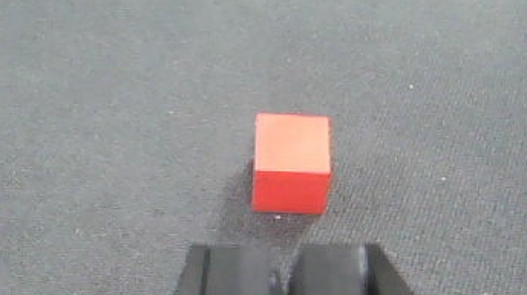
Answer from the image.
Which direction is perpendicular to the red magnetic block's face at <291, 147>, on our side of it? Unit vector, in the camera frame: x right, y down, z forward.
x=0.02, y=-0.64, z=-0.77

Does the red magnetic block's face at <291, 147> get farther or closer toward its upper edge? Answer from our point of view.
Farther.

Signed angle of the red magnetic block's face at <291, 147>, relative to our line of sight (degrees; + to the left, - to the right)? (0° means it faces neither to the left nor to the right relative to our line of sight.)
-3

